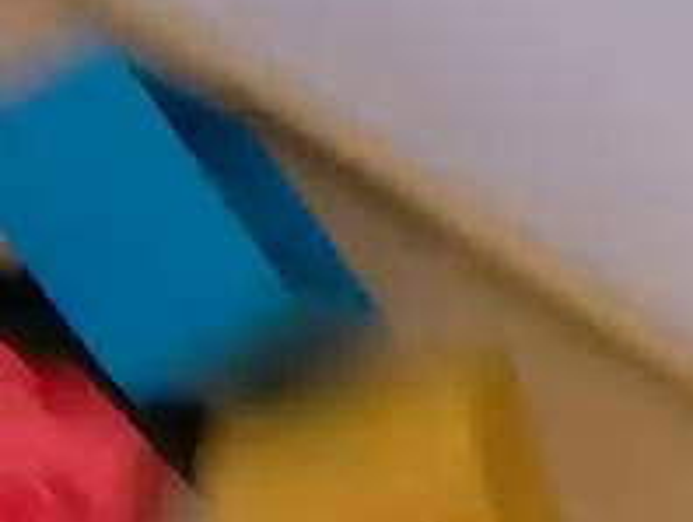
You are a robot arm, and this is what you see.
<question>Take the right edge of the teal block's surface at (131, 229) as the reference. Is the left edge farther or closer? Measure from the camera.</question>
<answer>Farther</answer>
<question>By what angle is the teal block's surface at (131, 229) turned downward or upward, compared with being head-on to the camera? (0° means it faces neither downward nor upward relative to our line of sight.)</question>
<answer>8 degrees up</answer>
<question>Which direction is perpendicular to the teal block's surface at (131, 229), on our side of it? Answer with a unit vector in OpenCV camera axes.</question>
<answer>[-0.39, -0.11, -0.91]</answer>
